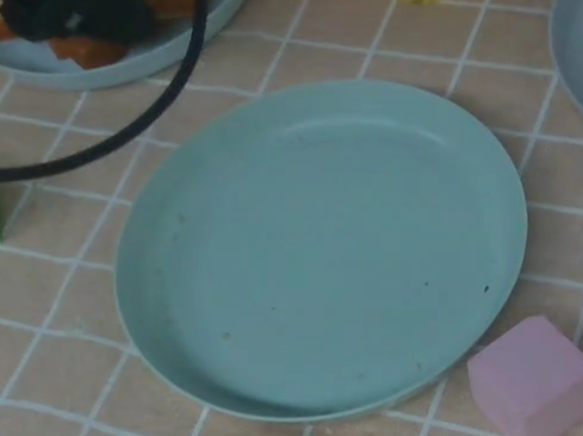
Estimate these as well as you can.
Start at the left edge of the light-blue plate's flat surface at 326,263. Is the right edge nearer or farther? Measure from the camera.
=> Nearer.
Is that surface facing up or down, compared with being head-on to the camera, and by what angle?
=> 37° up.
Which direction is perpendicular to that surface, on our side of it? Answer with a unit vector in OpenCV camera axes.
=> x=-0.22, y=-0.62, z=-0.75
